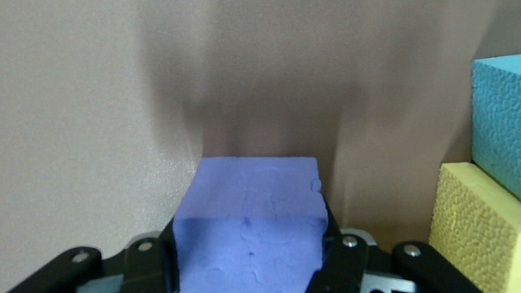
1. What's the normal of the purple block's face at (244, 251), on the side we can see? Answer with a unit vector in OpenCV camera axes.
[-0.03, 0.32, -0.95]
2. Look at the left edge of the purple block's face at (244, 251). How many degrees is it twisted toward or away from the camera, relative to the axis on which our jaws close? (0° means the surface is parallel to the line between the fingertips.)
0 degrees
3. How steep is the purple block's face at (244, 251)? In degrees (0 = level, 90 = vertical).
7 degrees
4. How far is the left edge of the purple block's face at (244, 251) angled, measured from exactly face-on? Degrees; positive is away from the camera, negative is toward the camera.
5
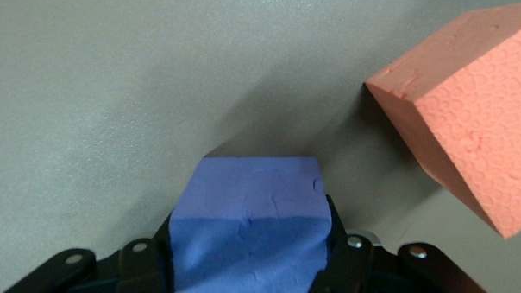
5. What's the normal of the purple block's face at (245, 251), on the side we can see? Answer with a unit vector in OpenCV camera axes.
[-0.02, 0.20, -0.98]
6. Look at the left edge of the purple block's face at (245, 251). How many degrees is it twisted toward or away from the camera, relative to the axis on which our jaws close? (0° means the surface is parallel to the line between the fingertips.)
1 degree toward the camera
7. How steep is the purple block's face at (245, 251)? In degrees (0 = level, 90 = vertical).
8 degrees
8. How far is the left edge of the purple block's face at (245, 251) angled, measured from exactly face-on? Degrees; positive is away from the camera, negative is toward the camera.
3
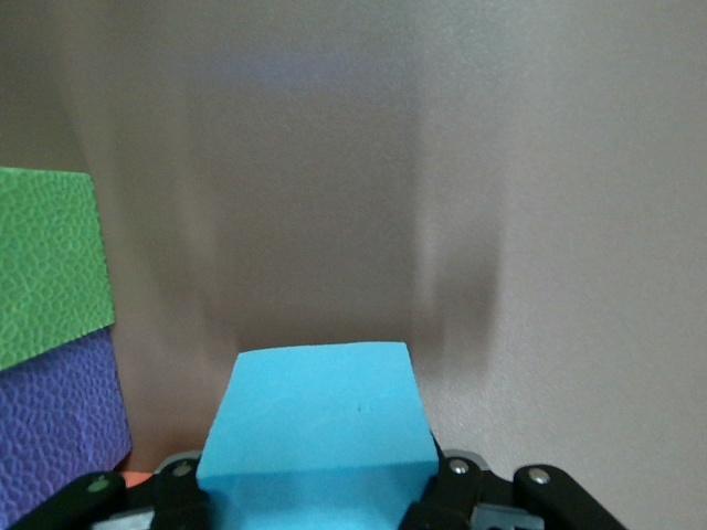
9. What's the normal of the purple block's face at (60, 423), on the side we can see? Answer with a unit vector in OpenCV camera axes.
[0.99, -0.06, -0.15]
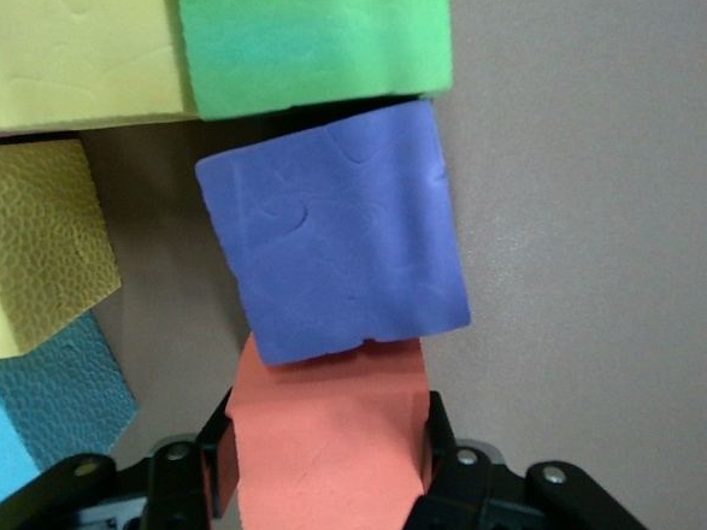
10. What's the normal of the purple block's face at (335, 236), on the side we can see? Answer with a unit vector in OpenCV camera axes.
[-0.10, 0.33, -0.94]
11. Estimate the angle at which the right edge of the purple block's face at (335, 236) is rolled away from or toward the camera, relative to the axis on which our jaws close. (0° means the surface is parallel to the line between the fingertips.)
5 degrees toward the camera
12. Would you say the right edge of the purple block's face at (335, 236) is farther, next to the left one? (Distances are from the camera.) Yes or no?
no
